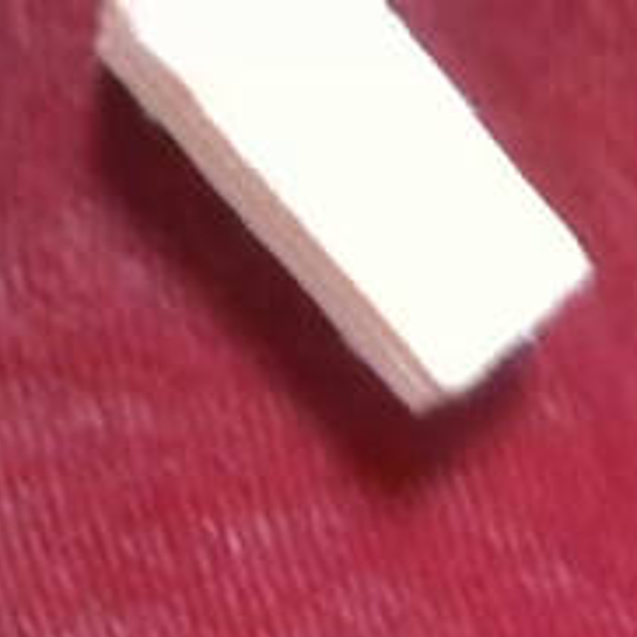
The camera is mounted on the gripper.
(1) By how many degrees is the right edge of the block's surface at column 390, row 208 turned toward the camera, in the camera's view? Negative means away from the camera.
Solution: -8
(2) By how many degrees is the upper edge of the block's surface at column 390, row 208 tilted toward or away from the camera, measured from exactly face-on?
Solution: 10° away from the camera
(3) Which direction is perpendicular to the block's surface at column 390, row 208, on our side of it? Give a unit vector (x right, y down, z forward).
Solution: x=0.10, y=-0.13, z=-0.99
